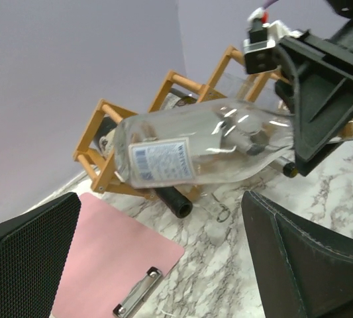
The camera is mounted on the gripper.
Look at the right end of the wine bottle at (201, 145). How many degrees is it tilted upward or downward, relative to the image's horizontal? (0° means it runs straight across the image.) Up by 5°
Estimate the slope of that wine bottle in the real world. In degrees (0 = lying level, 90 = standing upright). 0°
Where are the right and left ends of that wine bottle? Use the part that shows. (293, 137) and (114, 153)
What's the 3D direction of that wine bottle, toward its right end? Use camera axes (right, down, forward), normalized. [0.98, -0.08, -0.18]
